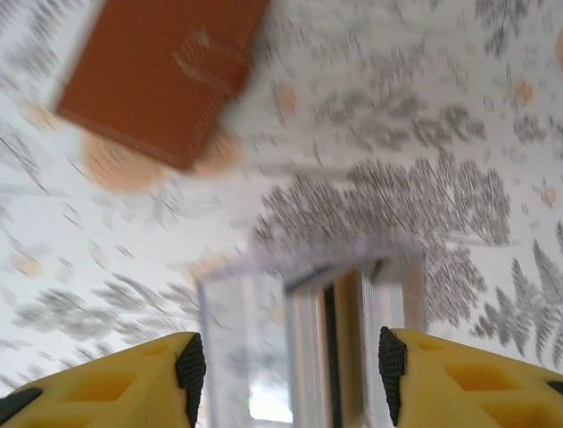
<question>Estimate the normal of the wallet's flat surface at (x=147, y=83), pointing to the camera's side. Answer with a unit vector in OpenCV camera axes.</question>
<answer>[0.03, 0.01, -1.00]</answer>
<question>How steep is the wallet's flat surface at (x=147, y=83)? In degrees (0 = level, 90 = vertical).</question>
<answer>5°</answer>
